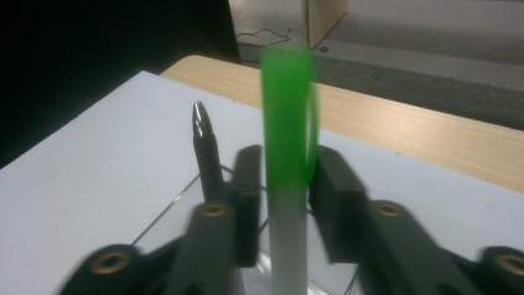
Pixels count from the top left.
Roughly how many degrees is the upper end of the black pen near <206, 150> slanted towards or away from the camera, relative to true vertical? Away by 26 degrees
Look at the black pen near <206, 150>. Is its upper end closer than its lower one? Yep
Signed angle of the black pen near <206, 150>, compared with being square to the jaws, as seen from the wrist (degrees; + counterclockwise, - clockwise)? 6
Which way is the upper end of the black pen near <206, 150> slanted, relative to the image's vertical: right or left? Left
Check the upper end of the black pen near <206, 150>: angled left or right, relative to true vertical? Right
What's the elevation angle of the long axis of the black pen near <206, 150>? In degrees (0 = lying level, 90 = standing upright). 60 degrees
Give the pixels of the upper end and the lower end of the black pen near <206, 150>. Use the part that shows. <197, 102> and <215, 199>
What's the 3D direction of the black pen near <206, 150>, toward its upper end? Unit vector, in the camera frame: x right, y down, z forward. (-0.10, -0.95, -0.31)
